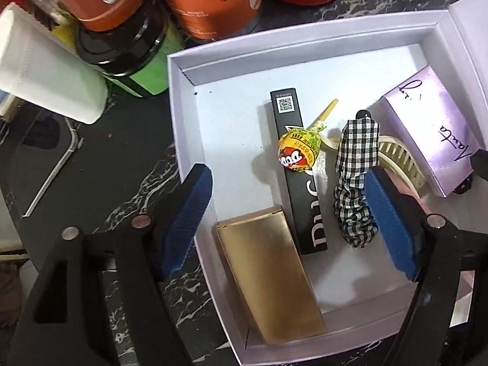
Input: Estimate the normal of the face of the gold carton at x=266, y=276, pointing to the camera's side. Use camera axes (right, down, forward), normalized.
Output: (-0.13, 0.05, -0.99)
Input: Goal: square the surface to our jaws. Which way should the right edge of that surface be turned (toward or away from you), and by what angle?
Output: 0 degrees
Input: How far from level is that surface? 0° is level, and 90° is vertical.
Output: 1 degree
